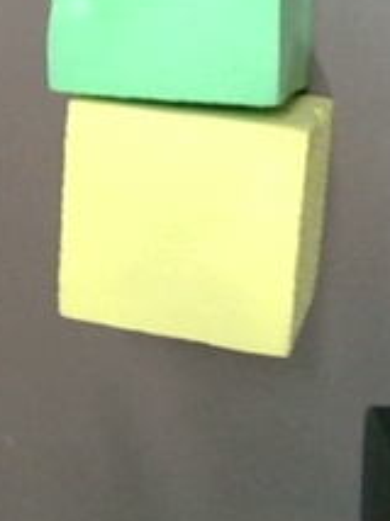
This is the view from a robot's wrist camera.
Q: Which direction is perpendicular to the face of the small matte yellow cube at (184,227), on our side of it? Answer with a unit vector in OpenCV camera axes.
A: (-0.25, 0.30, -0.92)
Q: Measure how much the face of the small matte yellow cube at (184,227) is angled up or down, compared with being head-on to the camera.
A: down by 16 degrees
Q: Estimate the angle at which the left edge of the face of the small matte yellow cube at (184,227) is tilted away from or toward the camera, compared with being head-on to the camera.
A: away from the camera by 15 degrees
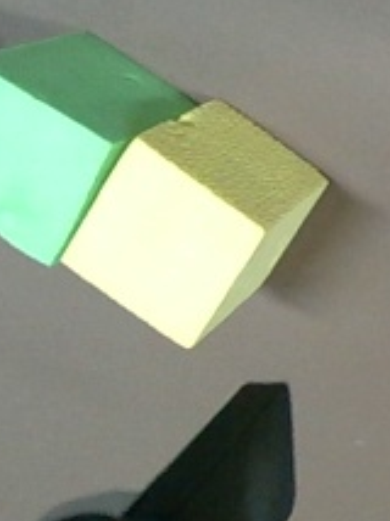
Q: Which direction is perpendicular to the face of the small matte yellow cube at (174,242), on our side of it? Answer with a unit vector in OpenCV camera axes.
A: (-0.49, 0.38, -0.78)
